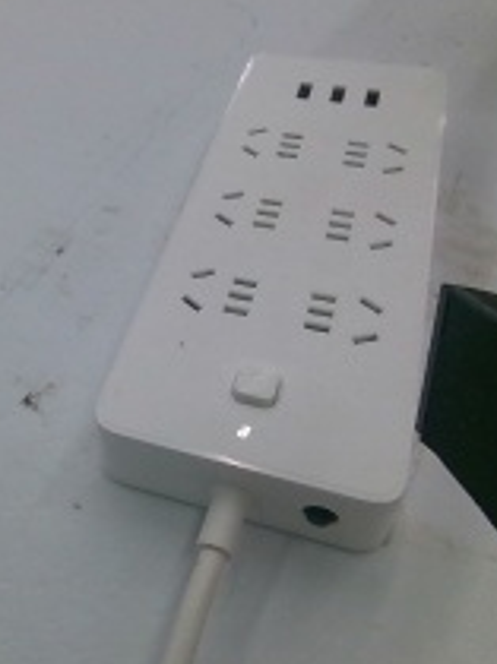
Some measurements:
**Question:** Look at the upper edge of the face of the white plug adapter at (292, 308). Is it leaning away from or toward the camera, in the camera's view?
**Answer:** Away from the camera

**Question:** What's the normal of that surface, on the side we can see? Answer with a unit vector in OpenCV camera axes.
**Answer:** [0.06, -0.64, -0.77]

